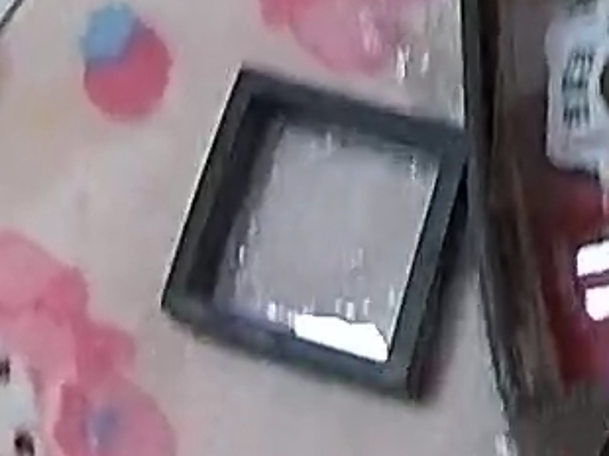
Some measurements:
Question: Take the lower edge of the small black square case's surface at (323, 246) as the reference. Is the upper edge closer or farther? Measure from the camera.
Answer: Farther

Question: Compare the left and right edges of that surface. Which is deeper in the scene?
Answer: Left

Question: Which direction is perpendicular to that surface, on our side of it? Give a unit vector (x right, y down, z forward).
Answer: (-0.21, -0.36, -0.91)

